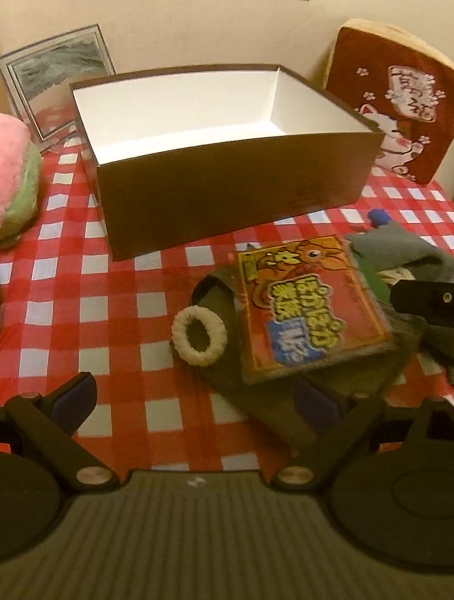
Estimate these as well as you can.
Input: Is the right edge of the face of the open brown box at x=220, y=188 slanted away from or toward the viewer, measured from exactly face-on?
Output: Away
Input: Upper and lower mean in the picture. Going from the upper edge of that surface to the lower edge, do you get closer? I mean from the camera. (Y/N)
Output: N
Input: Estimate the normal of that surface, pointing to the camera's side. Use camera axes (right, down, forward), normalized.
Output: [0.42, 0.78, -0.46]
